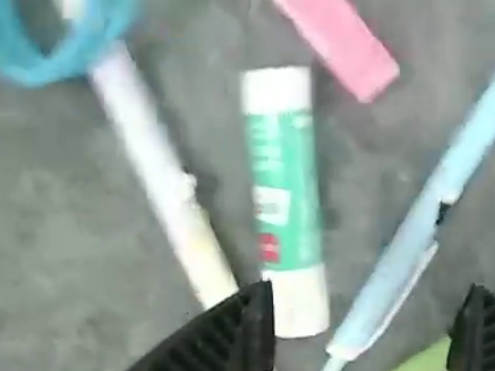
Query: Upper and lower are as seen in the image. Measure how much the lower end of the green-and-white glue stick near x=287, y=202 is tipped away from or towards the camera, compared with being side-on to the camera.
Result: Away by 5°
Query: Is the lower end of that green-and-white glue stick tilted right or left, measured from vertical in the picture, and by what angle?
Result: Right by 6°
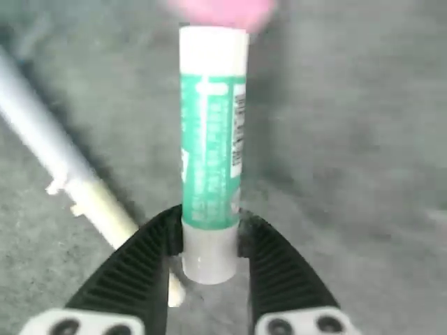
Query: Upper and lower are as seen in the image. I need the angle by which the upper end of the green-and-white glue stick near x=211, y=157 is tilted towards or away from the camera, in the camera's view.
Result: Towards by 20°
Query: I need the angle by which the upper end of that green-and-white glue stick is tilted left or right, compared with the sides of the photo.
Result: 0°
